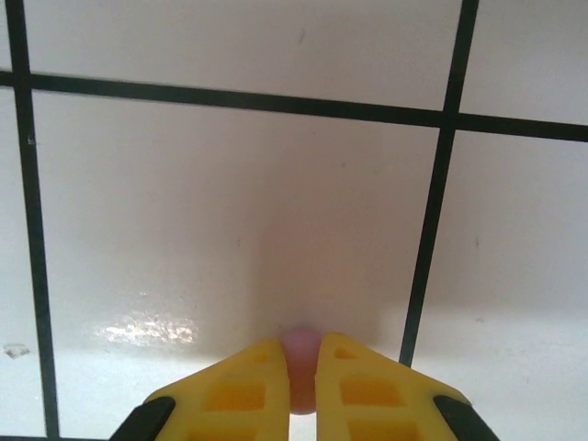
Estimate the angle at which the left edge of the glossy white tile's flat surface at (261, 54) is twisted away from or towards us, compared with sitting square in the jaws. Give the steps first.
Normal (right, down, forward): x=0.04, y=0.24, z=-0.97
Line between the fingertips: x=1.00, y=-0.02, z=-0.01
Result: 3 degrees towards.
